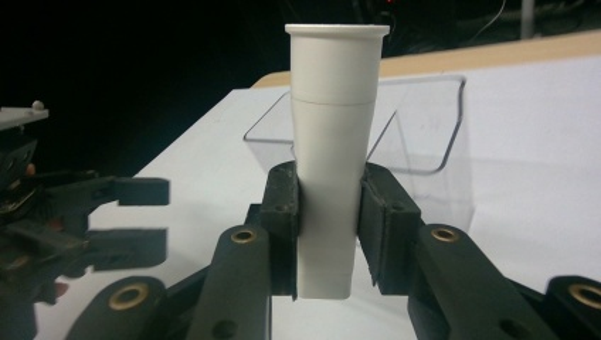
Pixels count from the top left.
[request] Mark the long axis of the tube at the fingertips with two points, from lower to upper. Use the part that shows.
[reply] [321, 299] and [336, 24]
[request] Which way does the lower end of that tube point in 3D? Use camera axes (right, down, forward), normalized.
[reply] x=-0.01, y=0.89, z=0.45
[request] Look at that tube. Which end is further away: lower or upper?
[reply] the lower end
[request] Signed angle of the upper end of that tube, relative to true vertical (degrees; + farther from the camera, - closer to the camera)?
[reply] 7
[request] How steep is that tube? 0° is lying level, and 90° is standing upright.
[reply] 64°
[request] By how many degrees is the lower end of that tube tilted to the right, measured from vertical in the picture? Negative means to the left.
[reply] -3
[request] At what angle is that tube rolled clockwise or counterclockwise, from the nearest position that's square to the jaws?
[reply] 0°
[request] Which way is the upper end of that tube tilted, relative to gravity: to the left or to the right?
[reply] to the right
